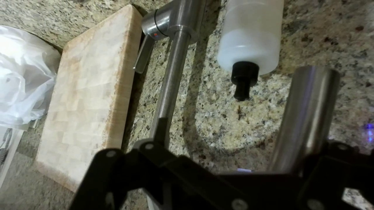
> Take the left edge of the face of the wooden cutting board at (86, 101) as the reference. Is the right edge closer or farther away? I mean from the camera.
Closer.
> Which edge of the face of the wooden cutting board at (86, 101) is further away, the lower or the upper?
The upper edge.
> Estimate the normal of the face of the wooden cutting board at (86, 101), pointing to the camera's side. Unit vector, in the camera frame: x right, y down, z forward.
[-0.66, -0.23, -0.72]
